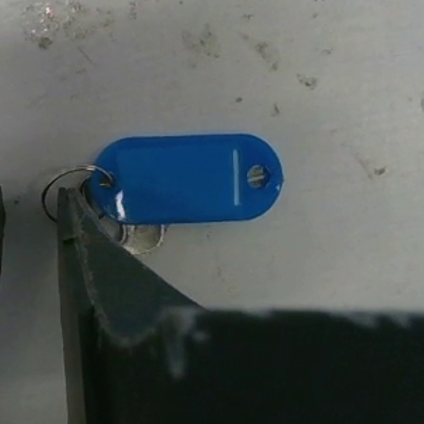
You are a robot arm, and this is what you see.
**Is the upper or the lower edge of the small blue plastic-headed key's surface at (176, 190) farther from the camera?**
lower

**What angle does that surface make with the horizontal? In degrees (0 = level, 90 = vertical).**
6 degrees

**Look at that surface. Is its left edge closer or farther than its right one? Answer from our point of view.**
closer

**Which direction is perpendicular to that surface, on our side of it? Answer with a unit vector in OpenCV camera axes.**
[0.32, 0.17, -0.93]

